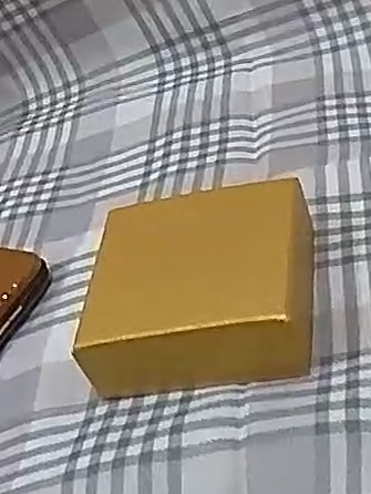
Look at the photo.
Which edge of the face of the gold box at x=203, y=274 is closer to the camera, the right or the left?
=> right
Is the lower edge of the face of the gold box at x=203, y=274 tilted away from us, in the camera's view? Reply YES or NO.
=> NO
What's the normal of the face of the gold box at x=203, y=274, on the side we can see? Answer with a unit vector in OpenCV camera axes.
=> x=-0.31, y=-0.72, z=-0.62
